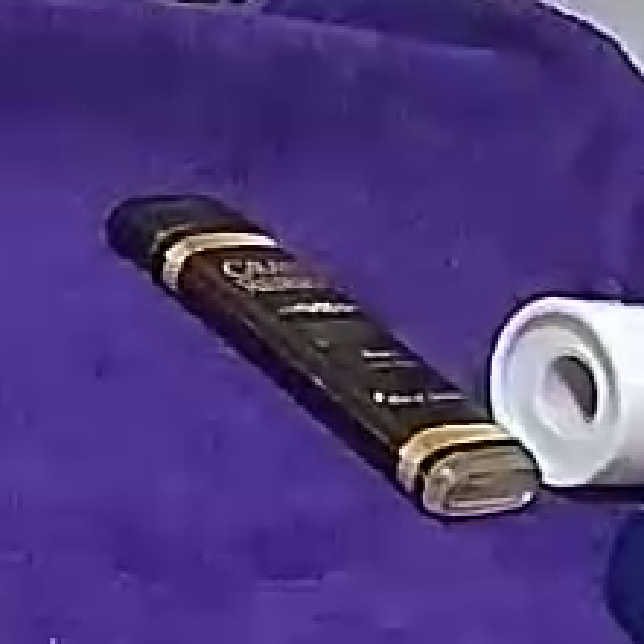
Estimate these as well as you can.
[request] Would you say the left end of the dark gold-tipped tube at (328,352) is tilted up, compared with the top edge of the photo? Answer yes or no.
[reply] Yes
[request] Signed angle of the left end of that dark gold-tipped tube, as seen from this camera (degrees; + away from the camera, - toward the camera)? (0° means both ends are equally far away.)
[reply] 35
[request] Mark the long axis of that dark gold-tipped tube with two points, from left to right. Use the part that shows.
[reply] (126,196) and (523,518)
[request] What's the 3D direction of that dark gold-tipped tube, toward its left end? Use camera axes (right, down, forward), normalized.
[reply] (-0.63, -0.51, 0.58)
